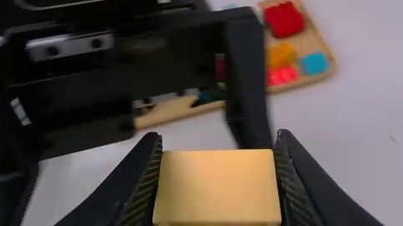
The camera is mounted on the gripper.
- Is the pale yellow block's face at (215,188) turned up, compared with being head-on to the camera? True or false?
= True
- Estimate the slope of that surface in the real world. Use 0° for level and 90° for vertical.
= 19 degrees
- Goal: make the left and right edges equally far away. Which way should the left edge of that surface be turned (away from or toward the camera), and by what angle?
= Turn it 3 degrees toward the camera
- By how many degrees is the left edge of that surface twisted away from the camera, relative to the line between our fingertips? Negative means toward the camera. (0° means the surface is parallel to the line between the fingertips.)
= 2
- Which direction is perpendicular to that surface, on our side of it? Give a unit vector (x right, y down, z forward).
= x=-0.09, y=-0.54, z=-0.83
